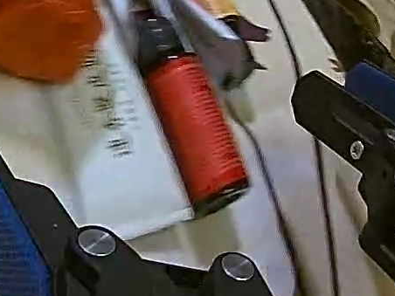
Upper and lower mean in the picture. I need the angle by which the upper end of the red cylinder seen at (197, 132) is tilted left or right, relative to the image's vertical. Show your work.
Ends: upper (168, 59); lower (221, 208)
Result: 19 deg left.
